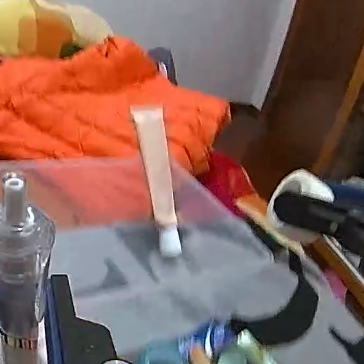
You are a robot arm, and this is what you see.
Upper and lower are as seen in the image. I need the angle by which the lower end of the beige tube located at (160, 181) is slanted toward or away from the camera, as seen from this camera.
8° toward
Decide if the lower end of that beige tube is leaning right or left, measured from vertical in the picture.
right
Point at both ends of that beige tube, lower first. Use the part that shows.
(171, 258) and (145, 105)
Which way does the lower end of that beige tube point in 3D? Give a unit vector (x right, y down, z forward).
(0.17, 0.98, -0.12)
